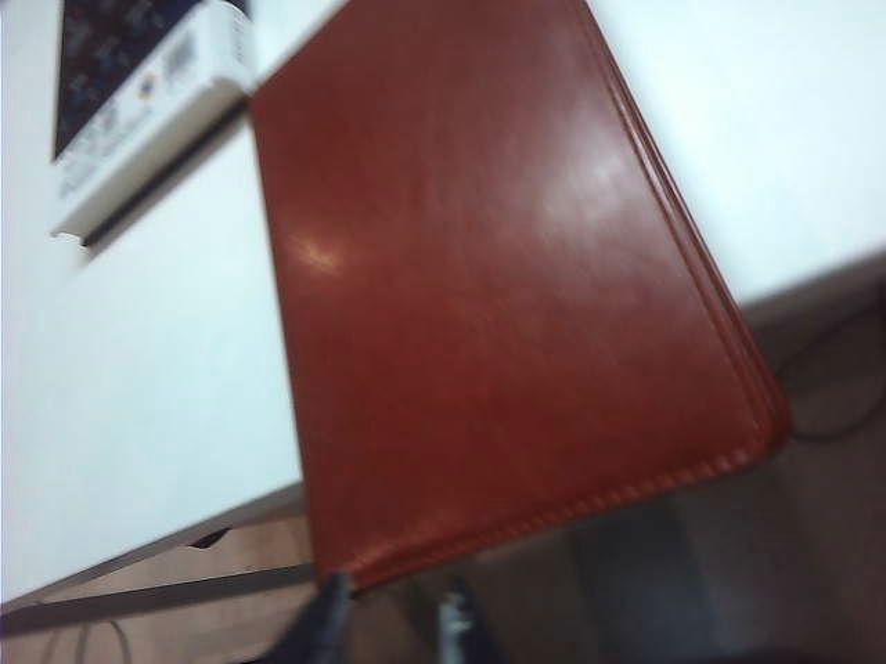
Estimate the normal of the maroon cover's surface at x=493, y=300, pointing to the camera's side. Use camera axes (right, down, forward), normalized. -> (-0.61, -0.19, -0.77)
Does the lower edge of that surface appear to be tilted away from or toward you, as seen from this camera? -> toward me
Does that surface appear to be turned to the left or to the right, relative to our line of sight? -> to the left
